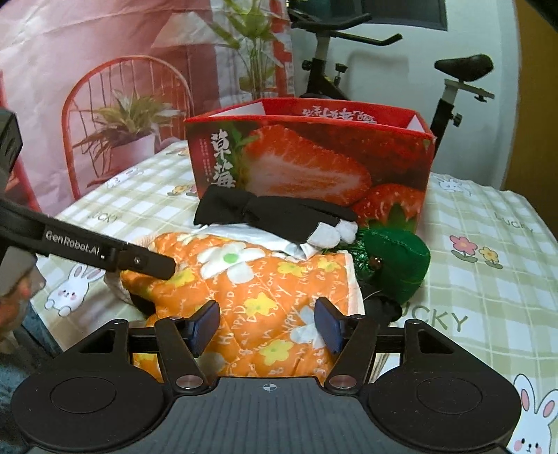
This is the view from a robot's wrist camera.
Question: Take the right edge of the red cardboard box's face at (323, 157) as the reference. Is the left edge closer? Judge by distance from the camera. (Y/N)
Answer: N

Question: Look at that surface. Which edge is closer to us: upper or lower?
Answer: the upper edge

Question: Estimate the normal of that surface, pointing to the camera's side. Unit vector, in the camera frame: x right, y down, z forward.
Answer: [-0.42, 0.51, -0.75]

